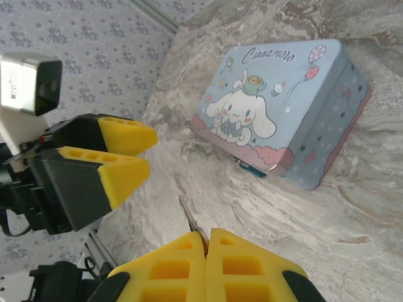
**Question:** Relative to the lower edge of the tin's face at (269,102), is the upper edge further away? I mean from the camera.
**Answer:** Yes.

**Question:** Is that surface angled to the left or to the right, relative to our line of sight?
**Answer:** Left.

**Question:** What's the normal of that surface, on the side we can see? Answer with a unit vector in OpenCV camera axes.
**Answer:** [-0.76, -0.35, -0.54]

